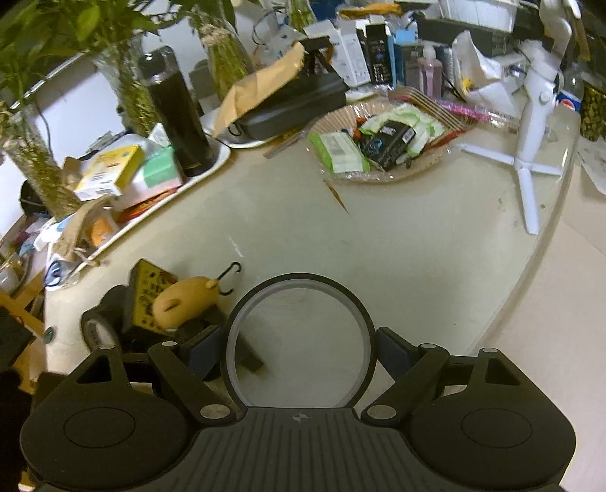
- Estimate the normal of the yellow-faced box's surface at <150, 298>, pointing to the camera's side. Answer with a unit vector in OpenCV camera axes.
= x=0.72, y=-0.60, z=-0.34
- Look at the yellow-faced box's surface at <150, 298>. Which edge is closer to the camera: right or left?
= left
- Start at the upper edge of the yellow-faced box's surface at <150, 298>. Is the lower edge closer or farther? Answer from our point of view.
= closer
